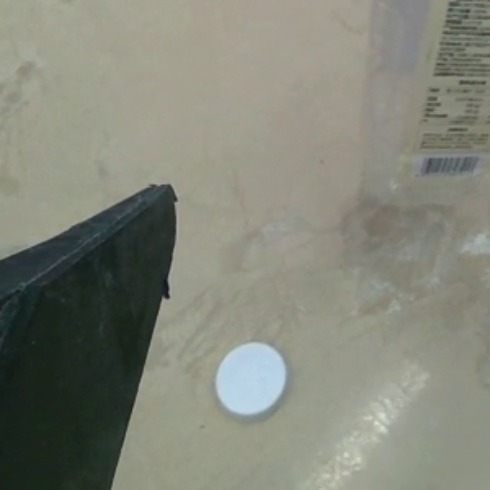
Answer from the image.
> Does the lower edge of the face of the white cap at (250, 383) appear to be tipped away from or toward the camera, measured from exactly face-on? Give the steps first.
Normal (right, down, forward): x=-0.16, y=-0.44, z=-0.88
Result: toward the camera
